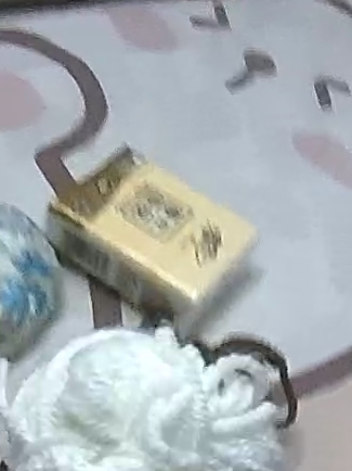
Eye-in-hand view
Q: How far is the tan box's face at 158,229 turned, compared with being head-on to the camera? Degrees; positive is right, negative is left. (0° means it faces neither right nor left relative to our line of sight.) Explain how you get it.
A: Normal (right, down, forward): [0.19, -0.66, -0.72]
Result: 14
